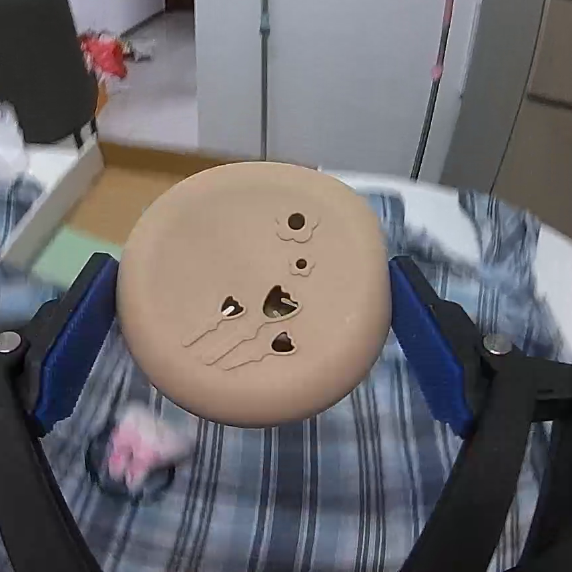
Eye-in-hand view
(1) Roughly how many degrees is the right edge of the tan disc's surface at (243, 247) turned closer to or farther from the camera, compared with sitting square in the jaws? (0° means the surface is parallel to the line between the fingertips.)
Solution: 3 deg closer to the camera
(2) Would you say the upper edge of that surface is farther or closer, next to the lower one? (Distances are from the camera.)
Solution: farther
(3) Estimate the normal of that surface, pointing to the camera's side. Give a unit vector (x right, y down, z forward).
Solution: [0.04, -0.31, -0.95]
